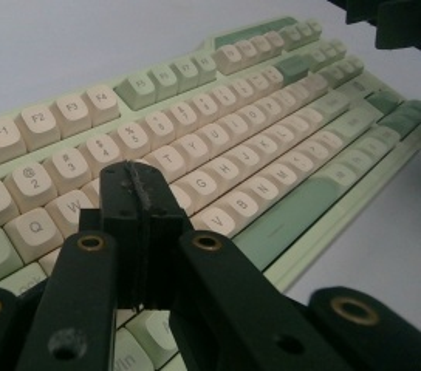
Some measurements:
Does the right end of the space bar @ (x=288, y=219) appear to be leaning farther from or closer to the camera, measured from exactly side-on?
Farther

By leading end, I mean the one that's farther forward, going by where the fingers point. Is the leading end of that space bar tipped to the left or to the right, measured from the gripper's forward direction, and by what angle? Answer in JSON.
{"direction": "right", "degrees": 54}

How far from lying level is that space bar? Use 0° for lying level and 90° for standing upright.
1 deg

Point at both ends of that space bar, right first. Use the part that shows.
(x=332, y=180) and (x=247, y=255)

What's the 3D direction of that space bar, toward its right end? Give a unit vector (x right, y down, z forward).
(0.58, -0.39, 0.72)

